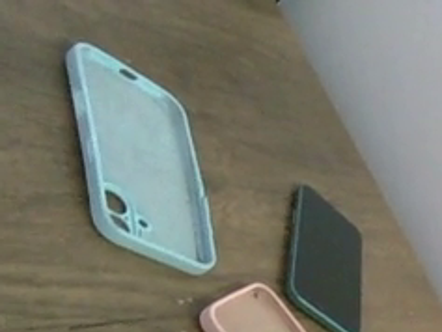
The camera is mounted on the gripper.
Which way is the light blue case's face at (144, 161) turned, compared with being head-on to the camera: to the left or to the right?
to the right
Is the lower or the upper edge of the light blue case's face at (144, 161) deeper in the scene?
the upper edge
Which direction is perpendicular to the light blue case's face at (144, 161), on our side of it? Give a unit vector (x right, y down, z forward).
[0.65, -0.55, -0.52]
